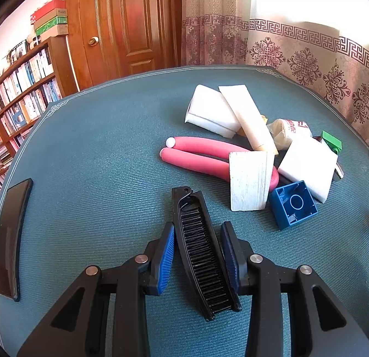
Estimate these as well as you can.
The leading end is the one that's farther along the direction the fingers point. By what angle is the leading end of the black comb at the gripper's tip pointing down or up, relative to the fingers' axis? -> 38° up.
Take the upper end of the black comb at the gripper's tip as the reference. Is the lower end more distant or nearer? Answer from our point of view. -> Nearer.
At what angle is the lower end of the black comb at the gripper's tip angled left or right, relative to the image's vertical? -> 17° right.
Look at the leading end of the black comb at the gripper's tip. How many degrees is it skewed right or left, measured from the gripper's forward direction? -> 19° left.
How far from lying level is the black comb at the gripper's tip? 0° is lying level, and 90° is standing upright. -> 0°.
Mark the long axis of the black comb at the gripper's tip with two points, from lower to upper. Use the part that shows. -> column 221, row 317 and column 181, row 185
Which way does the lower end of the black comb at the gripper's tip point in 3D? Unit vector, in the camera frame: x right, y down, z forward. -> x=0.22, y=0.75, z=-0.62
